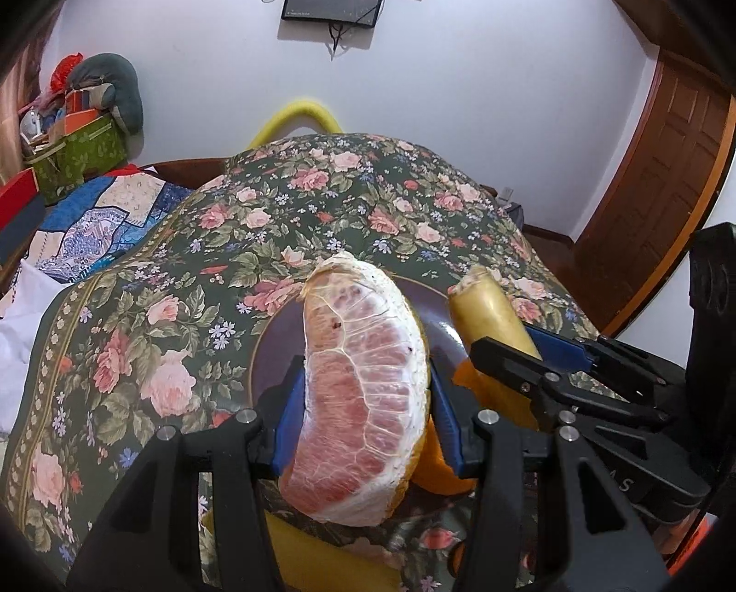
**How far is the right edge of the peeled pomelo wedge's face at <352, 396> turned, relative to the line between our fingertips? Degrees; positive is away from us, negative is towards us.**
-18

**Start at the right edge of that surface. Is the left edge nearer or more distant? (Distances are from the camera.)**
more distant

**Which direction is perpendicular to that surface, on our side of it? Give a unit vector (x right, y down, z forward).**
(-0.30, -0.34, -0.89)

